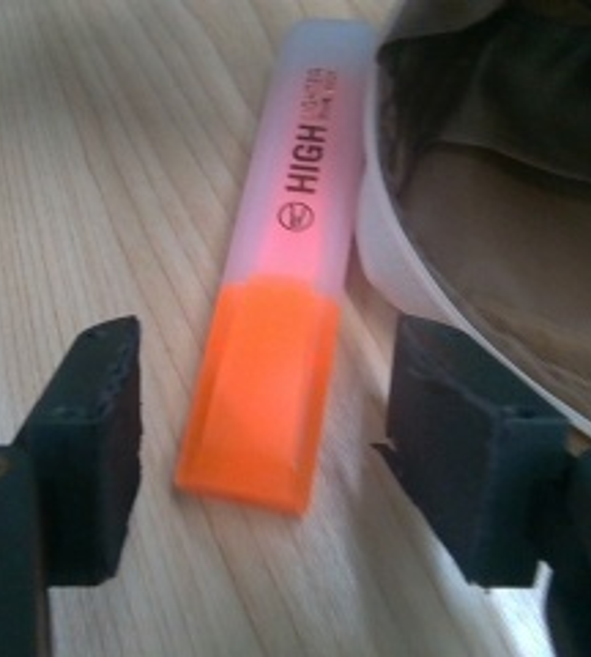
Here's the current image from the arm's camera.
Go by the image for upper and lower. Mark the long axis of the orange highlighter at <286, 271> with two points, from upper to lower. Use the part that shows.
<335, 19> and <241, 502>
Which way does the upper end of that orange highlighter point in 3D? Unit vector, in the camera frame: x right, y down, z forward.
(0.15, -0.86, 0.48)
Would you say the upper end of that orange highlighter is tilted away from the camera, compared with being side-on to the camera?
yes
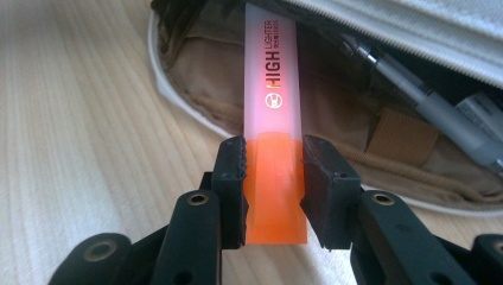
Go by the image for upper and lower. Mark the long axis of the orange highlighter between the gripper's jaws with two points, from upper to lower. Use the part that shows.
<269, 3> and <277, 244>
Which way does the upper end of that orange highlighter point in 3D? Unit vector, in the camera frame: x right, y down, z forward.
(0.00, -0.93, 0.37)
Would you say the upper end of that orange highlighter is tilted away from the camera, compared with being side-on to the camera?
yes
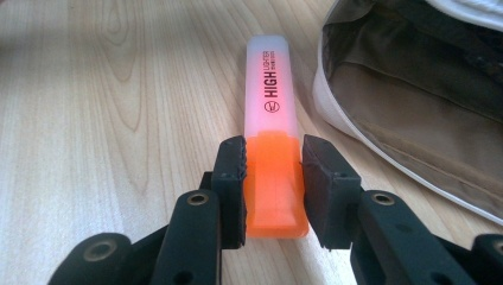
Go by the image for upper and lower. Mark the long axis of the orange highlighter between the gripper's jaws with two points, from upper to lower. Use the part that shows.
<265, 35> and <278, 238>
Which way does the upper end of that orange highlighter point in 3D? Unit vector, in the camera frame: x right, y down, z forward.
(-0.01, -0.84, 0.54)
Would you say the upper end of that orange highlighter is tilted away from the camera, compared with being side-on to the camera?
yes
